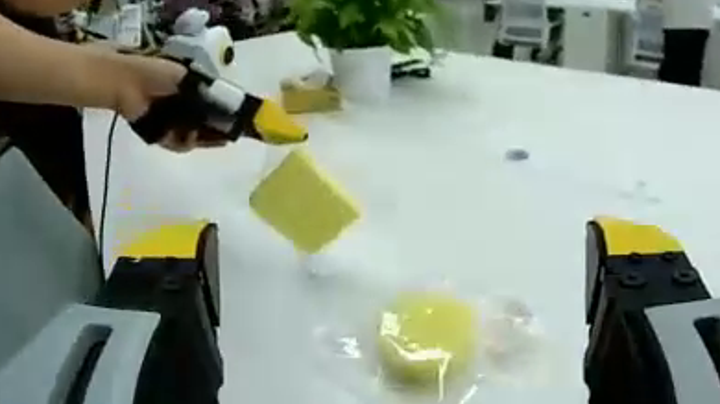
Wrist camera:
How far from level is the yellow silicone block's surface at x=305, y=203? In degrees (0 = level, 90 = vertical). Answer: 74°
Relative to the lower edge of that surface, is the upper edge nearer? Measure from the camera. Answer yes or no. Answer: Yes
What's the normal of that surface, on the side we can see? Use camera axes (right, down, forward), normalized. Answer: x=0.04, y=0.29, z=-0.96
